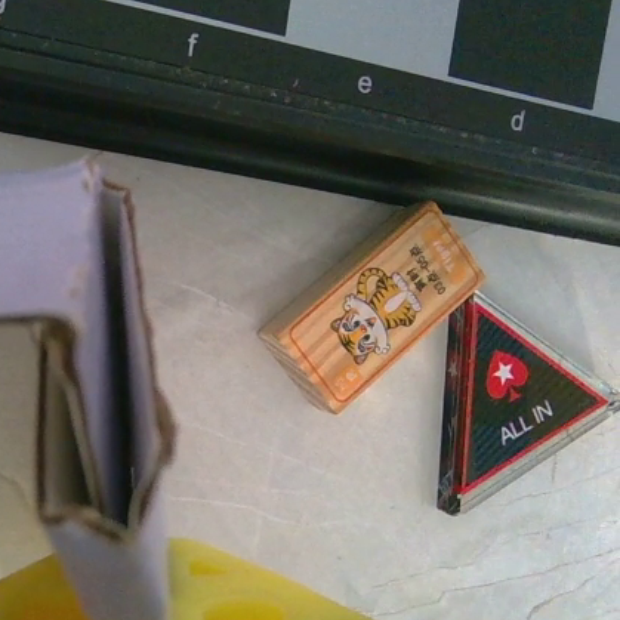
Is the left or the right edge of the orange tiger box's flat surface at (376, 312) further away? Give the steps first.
Normal (right, down, forward): (0.44, 0.00, -0.90)
Result: Right
